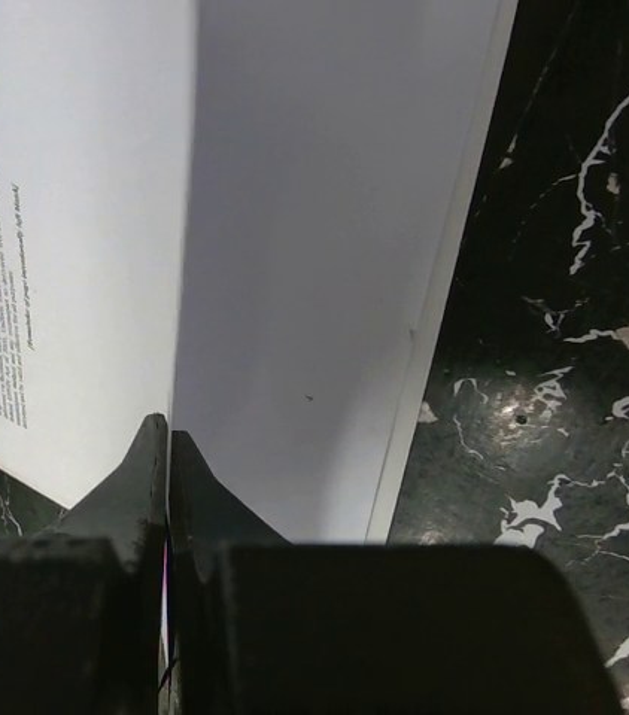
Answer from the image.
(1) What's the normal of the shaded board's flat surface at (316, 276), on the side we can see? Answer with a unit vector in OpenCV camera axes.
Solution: [-0.32, 0.44, -0.84]
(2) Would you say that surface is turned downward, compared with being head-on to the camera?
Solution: yes
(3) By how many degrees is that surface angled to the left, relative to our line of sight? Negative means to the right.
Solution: 19
